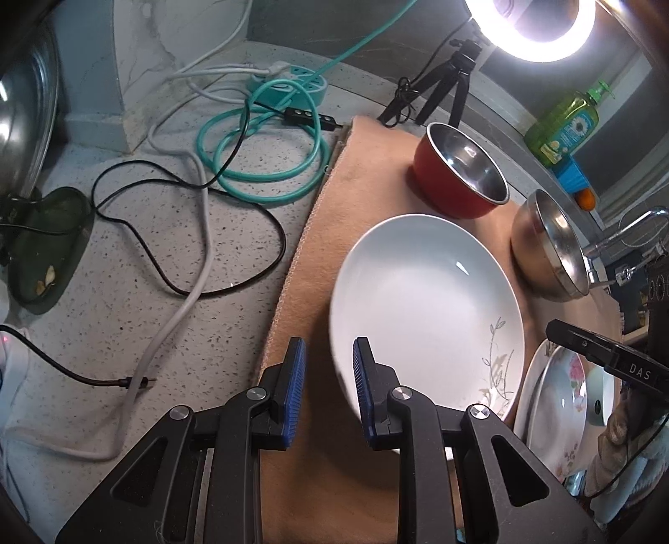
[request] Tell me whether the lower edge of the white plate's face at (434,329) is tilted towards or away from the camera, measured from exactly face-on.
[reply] Towards
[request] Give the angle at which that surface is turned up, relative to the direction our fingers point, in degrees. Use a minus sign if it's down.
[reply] 37
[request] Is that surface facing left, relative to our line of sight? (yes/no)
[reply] No
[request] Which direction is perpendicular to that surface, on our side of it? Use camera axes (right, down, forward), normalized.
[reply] [0.30, -0.38, -0.88]
